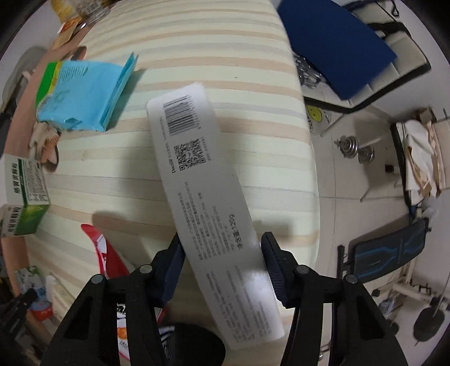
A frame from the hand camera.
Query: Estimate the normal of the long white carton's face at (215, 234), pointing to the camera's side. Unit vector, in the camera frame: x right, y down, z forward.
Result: x=-0.01, y=-0.16, z=-0.99
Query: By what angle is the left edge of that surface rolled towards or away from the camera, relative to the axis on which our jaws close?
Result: away from the camera by 2°
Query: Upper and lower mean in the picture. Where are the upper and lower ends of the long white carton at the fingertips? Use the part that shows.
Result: (177, 88) and (254, 347)
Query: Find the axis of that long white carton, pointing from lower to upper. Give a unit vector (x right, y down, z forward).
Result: x=-0.28, y=-0.95, z=0.16
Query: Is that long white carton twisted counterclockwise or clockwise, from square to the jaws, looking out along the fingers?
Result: counterclockwise
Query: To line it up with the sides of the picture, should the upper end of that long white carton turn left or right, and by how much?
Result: turn it right by 16°
